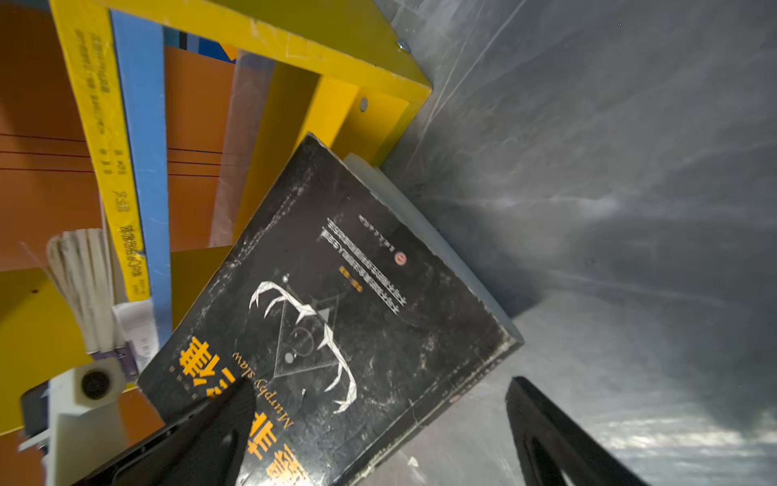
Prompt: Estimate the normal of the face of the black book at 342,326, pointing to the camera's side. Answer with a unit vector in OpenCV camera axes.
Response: (-0.33, 0.05, -0.94)

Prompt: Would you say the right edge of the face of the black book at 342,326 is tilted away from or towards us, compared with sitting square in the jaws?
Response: towards

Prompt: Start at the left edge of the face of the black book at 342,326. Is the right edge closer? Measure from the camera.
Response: yep

